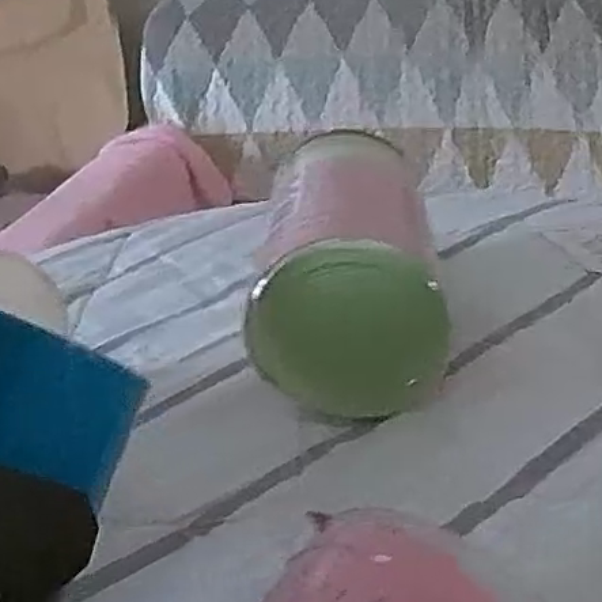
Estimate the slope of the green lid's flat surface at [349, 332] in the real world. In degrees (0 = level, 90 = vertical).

87 degrees.

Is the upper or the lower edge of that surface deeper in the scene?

The lower edge.

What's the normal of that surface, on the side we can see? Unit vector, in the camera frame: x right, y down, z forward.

[-0.02, 0.37, -0.93]

